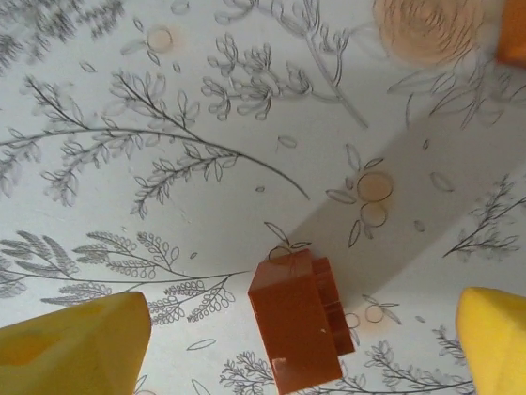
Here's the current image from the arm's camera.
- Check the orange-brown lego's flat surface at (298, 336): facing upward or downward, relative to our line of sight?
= Downward
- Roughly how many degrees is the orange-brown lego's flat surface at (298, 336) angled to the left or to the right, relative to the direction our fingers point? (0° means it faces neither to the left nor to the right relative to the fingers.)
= To the right by 1 degree
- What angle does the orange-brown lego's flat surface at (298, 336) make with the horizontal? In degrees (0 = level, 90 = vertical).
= 1 degree
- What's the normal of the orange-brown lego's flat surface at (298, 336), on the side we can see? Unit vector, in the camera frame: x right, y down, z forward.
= [-0.09, 0.08, -0.99]
